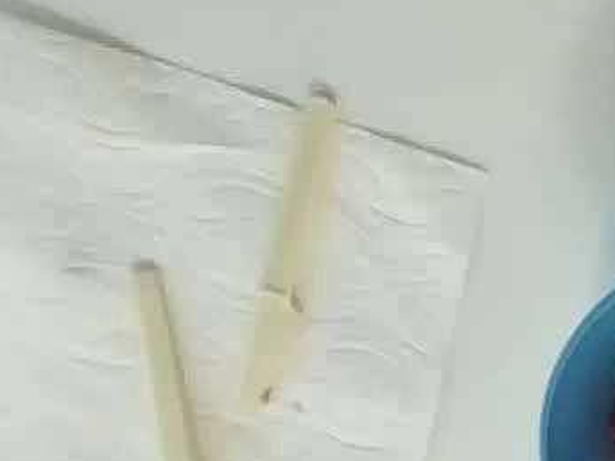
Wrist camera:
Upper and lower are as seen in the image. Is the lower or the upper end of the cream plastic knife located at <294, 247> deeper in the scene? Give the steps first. Ends: lower <260, 407>; upper <327, 90>
Axis, upper to lower (right, down, forward): x=-0.17, y=0.84, z=0.52
Result: the lower end
